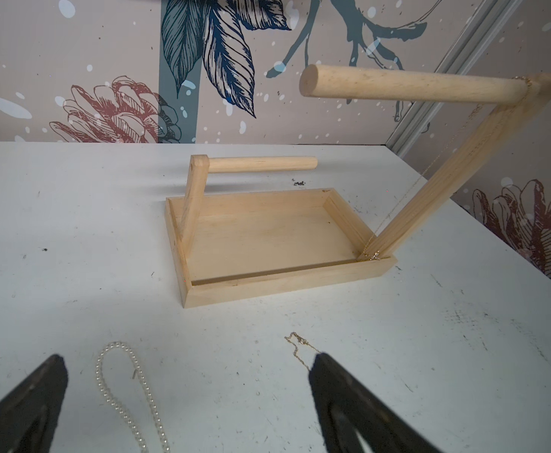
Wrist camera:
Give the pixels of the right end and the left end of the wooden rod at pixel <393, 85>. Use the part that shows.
<525, 93> and <300, 80>
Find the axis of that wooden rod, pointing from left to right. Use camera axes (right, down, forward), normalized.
x=0.84, y=-0.08, z=0.53
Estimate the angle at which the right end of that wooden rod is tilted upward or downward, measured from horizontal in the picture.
down by 4°
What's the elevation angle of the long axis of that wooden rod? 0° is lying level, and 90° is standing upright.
0°
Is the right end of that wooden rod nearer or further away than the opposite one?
further away
